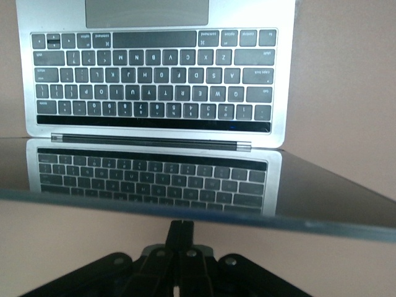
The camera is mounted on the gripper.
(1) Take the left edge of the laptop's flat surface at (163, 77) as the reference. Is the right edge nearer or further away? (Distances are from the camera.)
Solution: nearer
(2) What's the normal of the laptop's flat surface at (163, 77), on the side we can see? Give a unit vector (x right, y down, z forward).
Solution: [-0.15, 0.14, -0.98]
